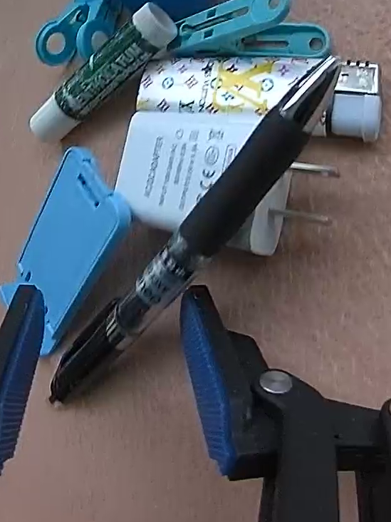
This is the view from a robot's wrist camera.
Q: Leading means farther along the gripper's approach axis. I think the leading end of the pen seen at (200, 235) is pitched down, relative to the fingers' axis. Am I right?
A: yes
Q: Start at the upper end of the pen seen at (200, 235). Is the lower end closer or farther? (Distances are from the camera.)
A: farther
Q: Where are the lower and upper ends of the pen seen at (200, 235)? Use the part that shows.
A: (46, 398) and (339, 60)
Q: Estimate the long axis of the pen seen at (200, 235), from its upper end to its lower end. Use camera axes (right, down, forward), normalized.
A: (-0.59, 0.64, 0.49)
